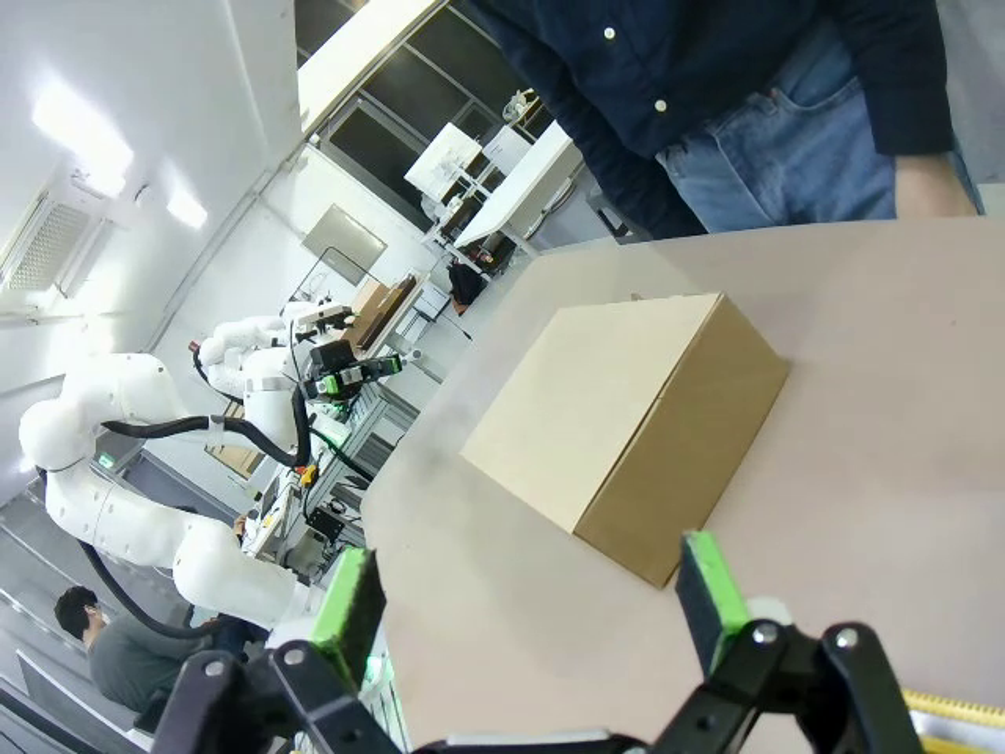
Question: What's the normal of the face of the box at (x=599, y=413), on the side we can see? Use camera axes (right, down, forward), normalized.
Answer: x=-0.74, y=-0.58, z=-0.33

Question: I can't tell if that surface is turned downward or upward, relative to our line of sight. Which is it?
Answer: up

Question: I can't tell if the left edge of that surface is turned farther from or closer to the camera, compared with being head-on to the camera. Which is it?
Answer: farther

